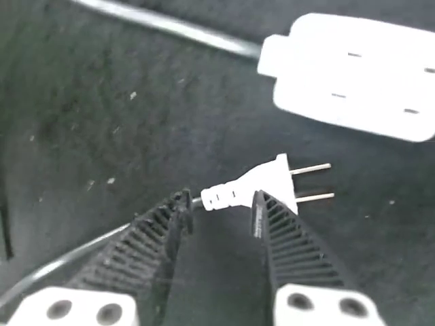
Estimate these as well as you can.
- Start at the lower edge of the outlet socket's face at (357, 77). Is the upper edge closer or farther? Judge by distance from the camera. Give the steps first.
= Normal (right, down, forward): x=-0.11, y=0.41, z=-0.91
Result: closer
